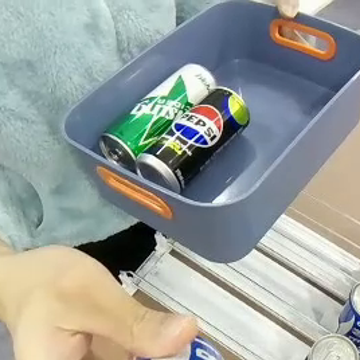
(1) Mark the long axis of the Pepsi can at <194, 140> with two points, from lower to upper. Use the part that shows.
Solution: <151, 186> and <238, 95>
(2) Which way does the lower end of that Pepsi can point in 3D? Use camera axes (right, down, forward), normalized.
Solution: [-0.60, 0.68, -0.42]
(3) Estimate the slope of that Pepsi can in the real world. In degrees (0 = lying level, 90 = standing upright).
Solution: 0 degrees
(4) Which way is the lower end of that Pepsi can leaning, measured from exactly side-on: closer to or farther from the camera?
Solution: closer to the camera
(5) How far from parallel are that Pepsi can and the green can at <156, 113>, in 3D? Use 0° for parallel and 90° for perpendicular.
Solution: 3 degrees
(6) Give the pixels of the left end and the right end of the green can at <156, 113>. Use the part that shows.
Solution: <108, 159> and <207, 69>
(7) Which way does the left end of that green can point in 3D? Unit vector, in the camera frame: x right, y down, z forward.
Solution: [-0.64, 0.67, -0.38]
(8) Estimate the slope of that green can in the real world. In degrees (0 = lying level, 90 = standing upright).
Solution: 1 degree
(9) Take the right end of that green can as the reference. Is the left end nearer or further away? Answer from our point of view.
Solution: nearer
